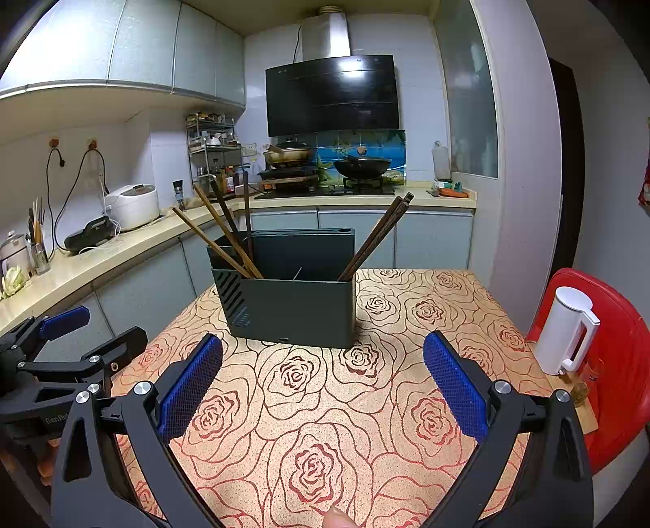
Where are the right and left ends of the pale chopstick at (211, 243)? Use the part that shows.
(250, 278) and (173, 207)
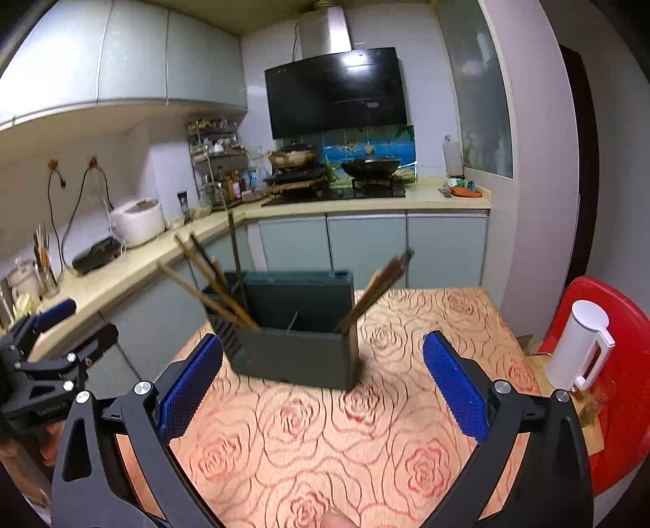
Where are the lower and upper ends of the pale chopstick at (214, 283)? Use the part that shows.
(256, 328) and (175, 234)
